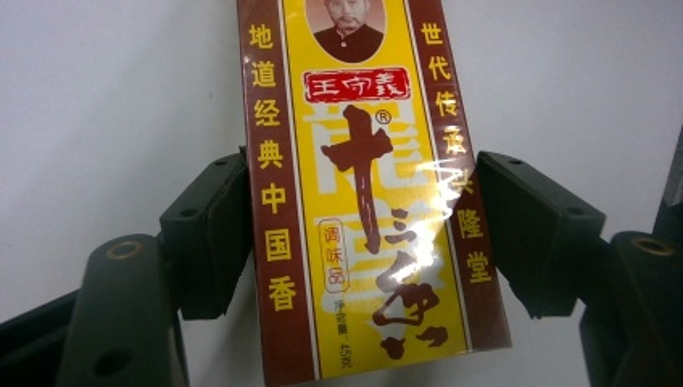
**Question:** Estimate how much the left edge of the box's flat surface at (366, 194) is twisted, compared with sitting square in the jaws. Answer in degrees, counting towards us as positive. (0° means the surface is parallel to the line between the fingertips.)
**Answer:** 7

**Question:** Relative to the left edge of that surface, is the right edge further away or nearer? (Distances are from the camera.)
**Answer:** further away

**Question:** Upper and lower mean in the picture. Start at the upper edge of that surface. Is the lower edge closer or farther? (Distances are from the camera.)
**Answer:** closer

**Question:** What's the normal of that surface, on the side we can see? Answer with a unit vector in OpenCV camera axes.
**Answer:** (0.12, -0.21, -0.97)

